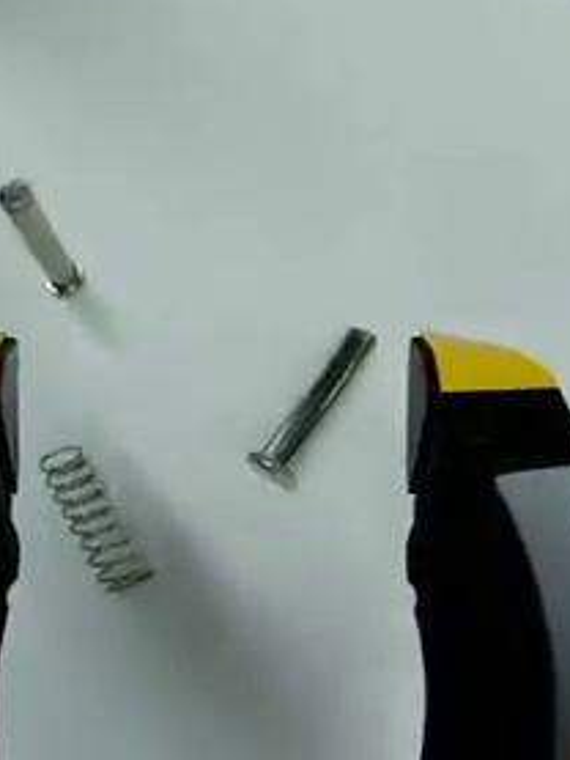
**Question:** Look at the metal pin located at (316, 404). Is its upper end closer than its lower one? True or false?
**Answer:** false

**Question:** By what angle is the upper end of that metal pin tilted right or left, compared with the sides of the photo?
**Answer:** right by 36 deg

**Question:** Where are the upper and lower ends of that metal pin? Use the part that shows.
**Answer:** (366, 331) and (262, 473)

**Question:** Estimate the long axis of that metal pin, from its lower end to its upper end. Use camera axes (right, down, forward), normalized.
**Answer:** (0.57, -0.79, 0.23)

